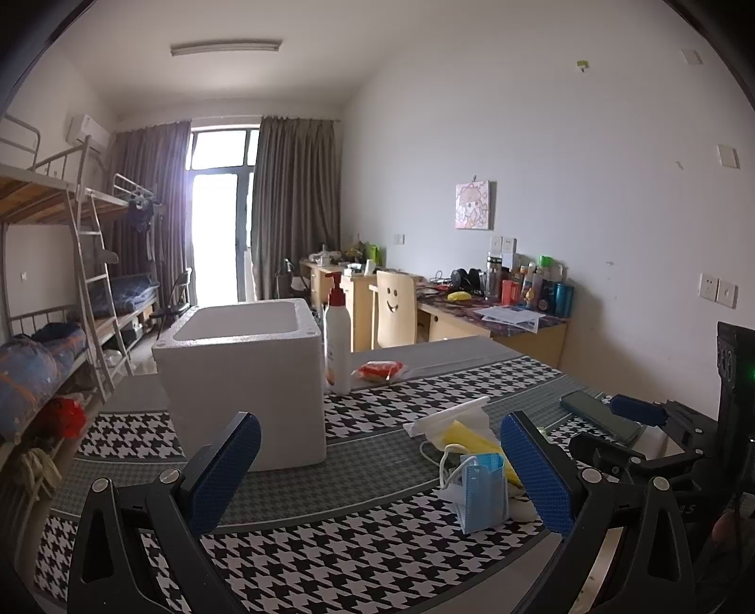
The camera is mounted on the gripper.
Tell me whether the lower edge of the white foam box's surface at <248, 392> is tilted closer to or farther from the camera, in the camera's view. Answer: farther
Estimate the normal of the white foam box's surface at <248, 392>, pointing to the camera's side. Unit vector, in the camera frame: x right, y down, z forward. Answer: (0.35, 0.24, -0.91)
